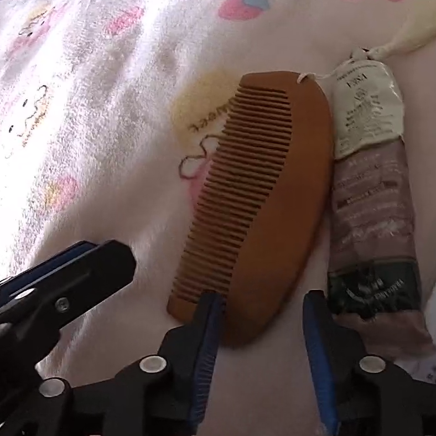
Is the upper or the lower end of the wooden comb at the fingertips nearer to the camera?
The lower end.
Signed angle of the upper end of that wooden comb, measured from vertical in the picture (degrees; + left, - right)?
-14
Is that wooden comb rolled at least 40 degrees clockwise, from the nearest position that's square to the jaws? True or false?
False.
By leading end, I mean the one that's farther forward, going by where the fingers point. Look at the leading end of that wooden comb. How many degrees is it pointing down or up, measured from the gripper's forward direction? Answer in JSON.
{"direction": "up", "degrees": 58}
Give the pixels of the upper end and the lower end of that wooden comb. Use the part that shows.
(294, 73) and (225, 343)
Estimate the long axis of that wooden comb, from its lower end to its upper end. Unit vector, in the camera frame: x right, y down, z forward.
x=0.27, y=-0.93, z=0.24
